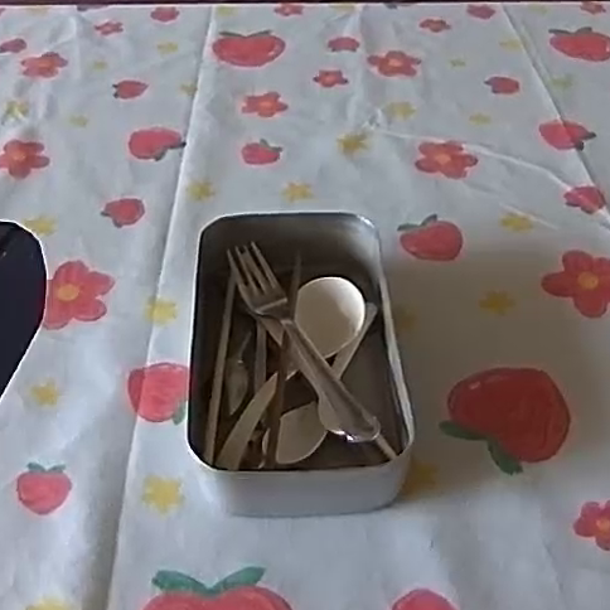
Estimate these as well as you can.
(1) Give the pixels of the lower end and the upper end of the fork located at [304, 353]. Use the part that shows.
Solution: [376, 453] and [235, 250]
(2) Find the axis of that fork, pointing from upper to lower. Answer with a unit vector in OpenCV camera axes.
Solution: x=0.46, y=0.66, z=-0.60
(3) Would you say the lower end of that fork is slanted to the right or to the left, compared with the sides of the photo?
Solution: right
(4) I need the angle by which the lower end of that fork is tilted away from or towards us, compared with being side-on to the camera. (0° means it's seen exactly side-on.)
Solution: 35° towards
